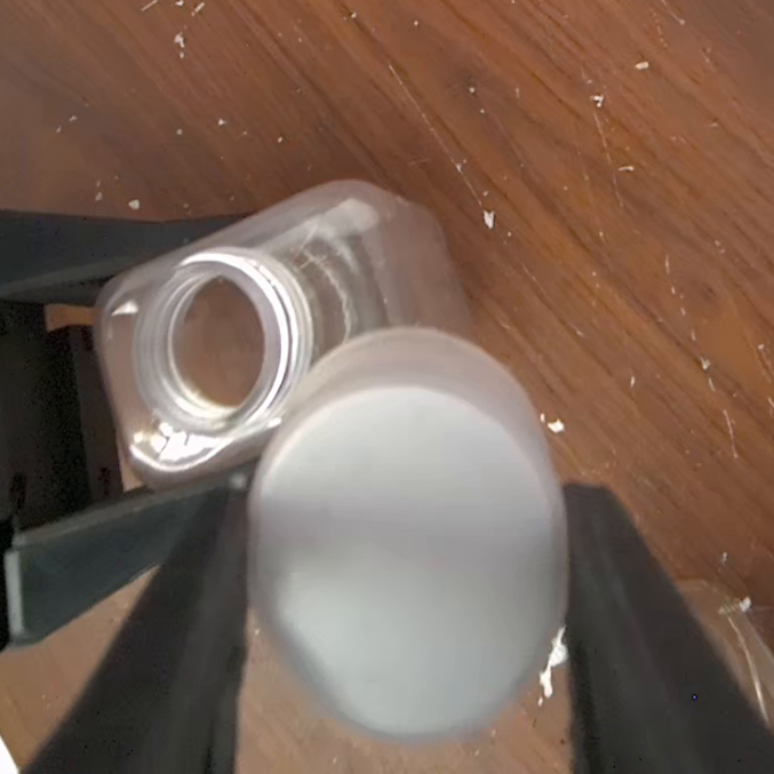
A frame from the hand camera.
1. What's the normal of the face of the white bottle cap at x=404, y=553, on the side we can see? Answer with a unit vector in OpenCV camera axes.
[-0.02, 0.23, -0.97]
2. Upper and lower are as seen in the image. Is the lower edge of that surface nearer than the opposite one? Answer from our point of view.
No.
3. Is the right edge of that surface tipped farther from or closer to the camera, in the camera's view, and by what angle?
0 deg.
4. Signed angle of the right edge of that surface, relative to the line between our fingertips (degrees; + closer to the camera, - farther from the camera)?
2
